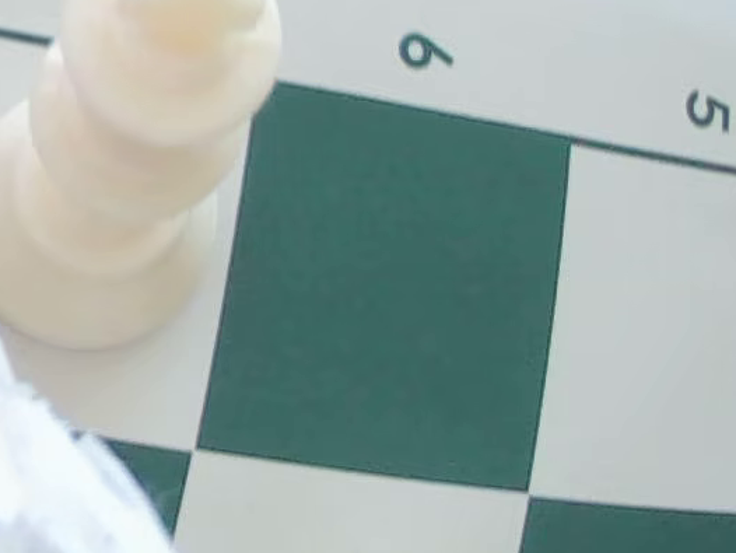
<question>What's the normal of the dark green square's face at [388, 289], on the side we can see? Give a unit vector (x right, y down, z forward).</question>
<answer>x=0.28, y=-0.21, z=-0.94</answer>
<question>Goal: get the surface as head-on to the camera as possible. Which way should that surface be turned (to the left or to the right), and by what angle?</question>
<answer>turn it 17 degrees to the left</answer>
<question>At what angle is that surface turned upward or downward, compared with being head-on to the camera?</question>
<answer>12 degrees upward</answer>
